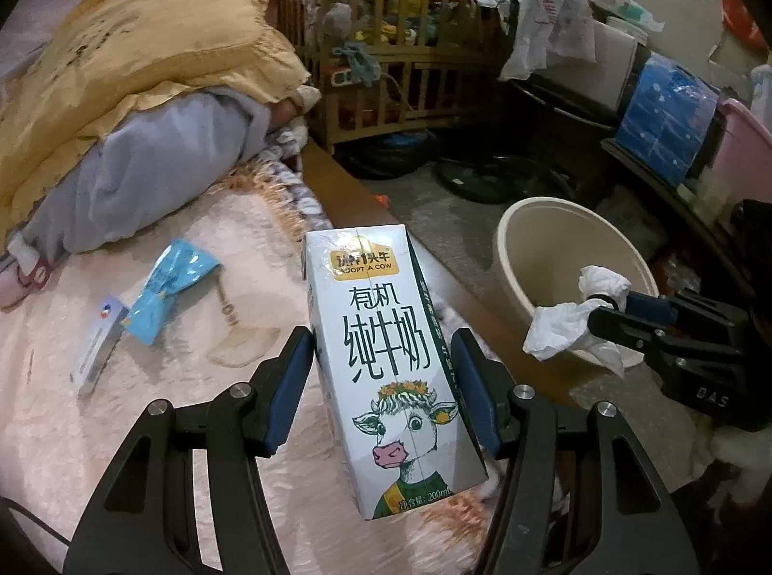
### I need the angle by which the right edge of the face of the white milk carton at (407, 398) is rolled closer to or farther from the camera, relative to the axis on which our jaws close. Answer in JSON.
{"direction": "farther", "degrees": 8}

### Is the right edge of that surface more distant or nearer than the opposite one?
more distant

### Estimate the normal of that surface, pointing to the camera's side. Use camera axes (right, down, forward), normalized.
[0.16, -0.45, -0.88]

